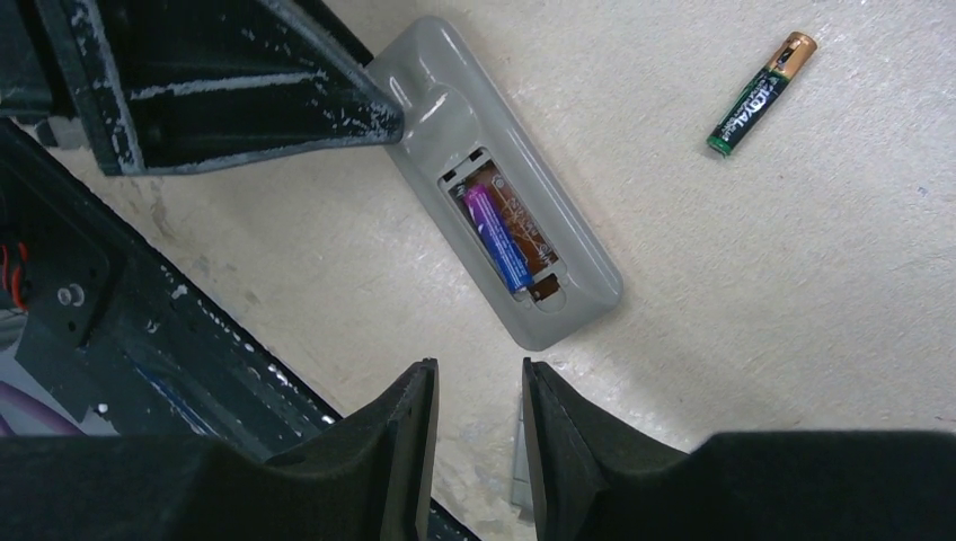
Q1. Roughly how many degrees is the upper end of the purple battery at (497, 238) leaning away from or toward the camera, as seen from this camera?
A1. Away by 2 degrees.

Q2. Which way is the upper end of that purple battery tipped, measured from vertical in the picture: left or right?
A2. Left.

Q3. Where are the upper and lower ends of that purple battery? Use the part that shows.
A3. (470, 187) and (524, 288)

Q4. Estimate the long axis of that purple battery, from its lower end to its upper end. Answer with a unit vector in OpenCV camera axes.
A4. [-0.47, -0.88, -0.01]

